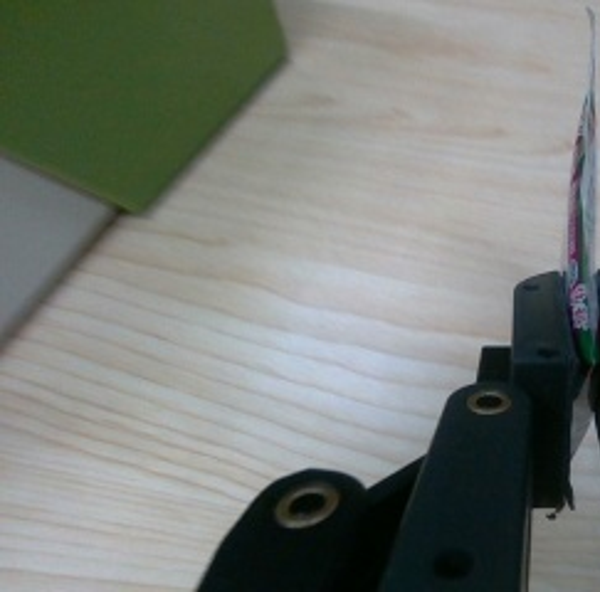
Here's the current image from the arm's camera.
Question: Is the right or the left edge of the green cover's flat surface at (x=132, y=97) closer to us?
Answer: left

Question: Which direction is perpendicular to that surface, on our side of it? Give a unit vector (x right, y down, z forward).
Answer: (0.86, 0.22, -0.46)

